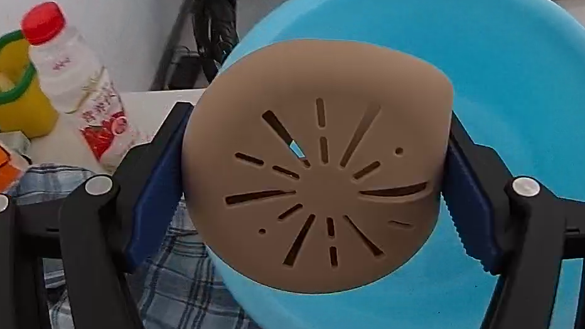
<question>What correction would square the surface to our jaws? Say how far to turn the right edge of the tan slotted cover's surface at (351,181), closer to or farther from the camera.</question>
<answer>Turn it 2° farther from the camera.</answer>
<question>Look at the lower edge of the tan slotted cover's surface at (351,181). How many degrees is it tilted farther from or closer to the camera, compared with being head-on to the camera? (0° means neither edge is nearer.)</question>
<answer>21° farther.</answer>
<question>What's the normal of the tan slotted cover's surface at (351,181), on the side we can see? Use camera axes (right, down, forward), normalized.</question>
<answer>x=-0.08, y=0.32, z=-0.94</answer>
